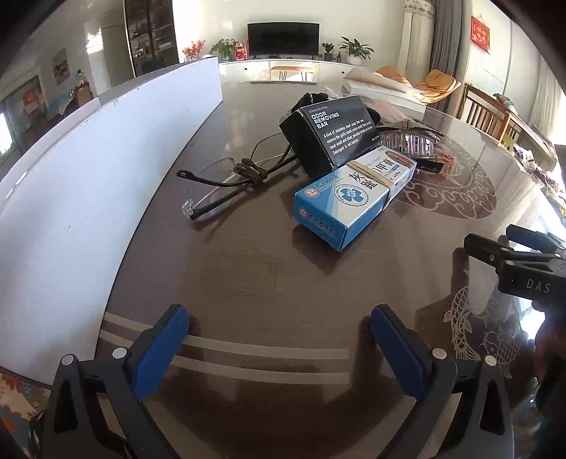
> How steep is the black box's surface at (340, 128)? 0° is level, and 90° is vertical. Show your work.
Normal (right, down, forward): x=0.54, y=-0.04, z=-0.84
Up: x=0.01, y=-0.65, z=-0.76
Result: 48 degrees
